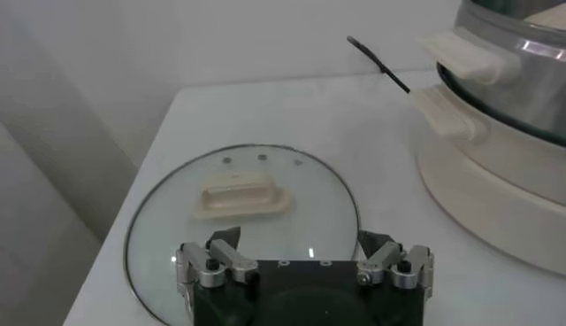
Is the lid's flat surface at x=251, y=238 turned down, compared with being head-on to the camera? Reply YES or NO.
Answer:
NO
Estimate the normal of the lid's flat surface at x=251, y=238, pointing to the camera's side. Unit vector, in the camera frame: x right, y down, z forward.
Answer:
(-0.05, -0.73, -0.68)
